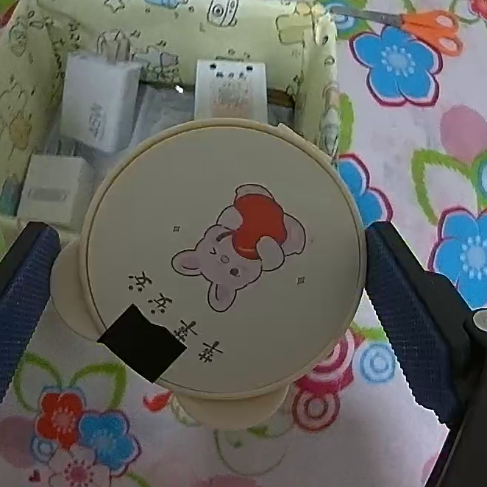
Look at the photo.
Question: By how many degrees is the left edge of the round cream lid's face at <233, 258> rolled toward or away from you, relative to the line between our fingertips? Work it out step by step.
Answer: Normal (right, down, forward): [0.07, -0.06, -1.00]
Line between the fingertips: [1.00, -0.01, 0.08]
Result: 0°

